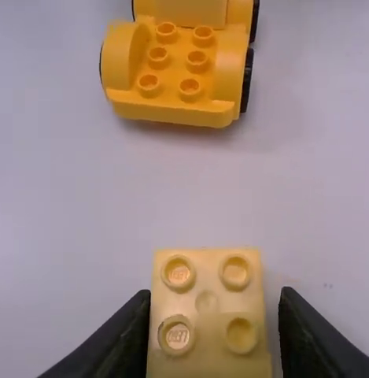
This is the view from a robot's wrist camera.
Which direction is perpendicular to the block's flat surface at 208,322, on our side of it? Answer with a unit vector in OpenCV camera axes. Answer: [-0.06, -0.43, -0.90]
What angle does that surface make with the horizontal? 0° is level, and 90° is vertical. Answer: 3 degrees
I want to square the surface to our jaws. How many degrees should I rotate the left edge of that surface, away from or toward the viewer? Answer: turn it 2 degrees away from the viewer
